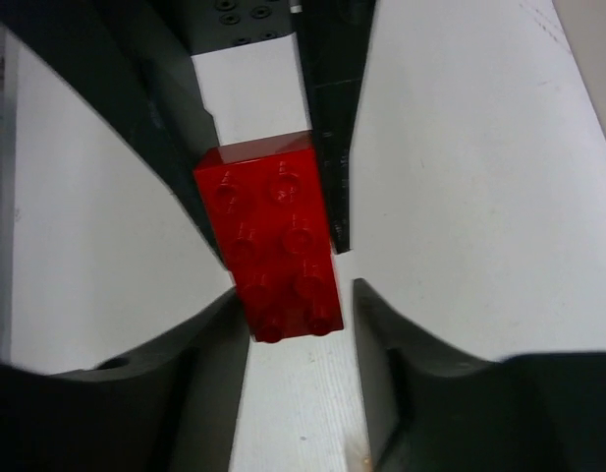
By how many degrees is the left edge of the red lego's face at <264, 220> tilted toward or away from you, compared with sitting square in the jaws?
toward me by 2 degrees
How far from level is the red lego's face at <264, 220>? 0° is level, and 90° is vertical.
44 degrees
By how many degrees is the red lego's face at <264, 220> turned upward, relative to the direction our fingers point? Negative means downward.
23
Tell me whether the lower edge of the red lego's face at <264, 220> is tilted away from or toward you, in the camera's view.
away from me
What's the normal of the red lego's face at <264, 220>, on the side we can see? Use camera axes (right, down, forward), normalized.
[0.00, 0.45, -0.89]
